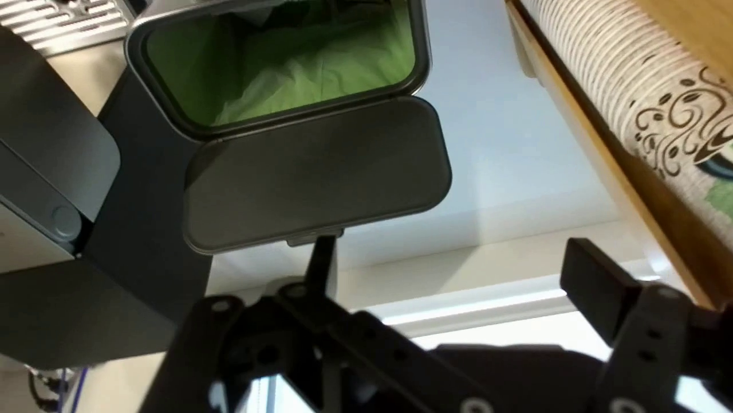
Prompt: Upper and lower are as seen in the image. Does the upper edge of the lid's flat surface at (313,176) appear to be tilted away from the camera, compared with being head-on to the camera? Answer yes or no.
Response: Yes

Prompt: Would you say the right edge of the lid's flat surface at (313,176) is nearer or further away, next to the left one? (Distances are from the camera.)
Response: Nearer

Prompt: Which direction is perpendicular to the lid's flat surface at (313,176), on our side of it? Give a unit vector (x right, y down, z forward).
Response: (-0.20, -0.39, -0.90)

